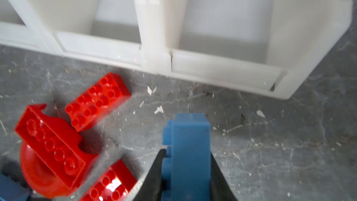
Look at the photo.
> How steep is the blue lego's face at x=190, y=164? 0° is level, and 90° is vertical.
9°.
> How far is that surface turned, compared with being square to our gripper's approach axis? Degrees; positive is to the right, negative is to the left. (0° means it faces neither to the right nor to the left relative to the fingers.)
1
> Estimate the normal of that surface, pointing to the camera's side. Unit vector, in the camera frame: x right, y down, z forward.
(-0.02, 0.07, -1.00)
